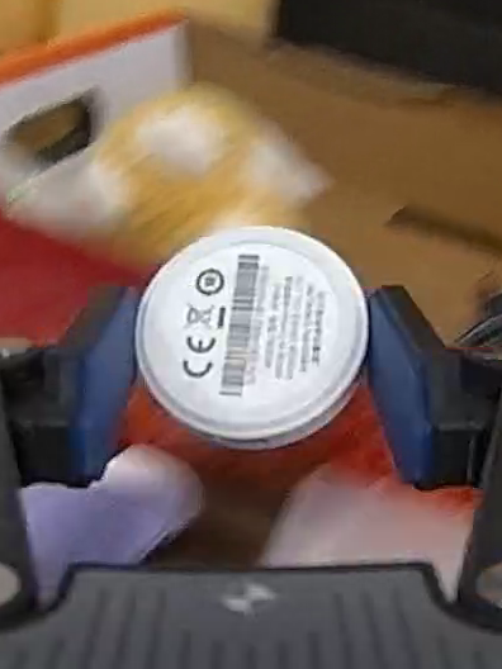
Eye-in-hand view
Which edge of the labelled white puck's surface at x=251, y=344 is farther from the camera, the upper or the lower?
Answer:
the upper edge
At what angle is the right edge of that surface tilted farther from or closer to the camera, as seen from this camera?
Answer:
7 degrees closer to the camera
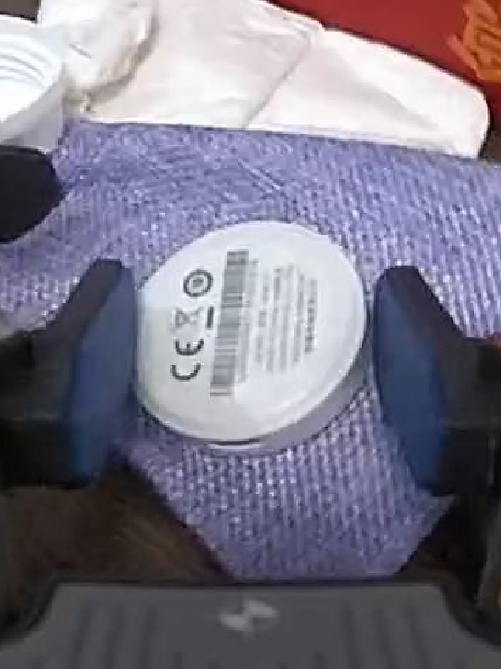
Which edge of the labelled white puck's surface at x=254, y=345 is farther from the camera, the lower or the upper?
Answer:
the upper edge
